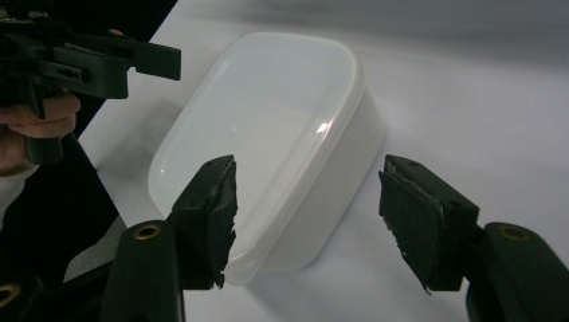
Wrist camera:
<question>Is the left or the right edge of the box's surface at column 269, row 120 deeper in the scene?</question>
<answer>Left.</answer>
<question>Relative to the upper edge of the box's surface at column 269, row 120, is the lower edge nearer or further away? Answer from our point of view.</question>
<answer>Nearer.</answer>
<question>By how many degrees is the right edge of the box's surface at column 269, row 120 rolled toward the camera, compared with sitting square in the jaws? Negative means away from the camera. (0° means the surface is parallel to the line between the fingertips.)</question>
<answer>34</answer>
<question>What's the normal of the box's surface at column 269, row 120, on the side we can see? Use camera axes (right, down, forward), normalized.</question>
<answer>(-0.55, -0.37, -0.75)</answer>
